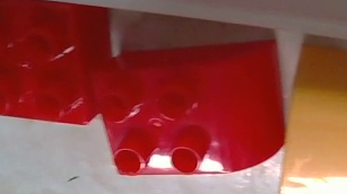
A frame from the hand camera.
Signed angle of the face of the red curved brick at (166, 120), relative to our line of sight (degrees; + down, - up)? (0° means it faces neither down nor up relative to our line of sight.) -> 22
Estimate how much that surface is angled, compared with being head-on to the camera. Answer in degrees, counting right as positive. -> -18
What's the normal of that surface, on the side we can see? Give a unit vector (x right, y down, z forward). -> x=-0.28, y=0.31, z=-0.91
